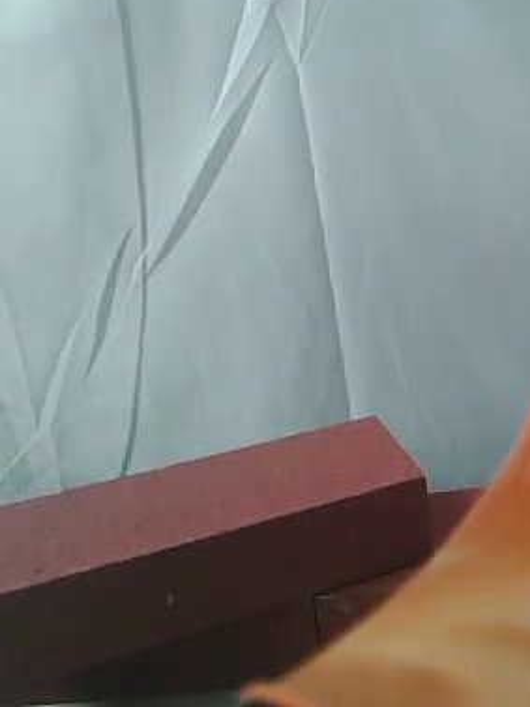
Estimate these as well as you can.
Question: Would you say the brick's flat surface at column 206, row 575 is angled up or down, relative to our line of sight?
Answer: down

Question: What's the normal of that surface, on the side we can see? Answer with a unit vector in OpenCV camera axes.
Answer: x=0.13, y=0.22, z=-0.97

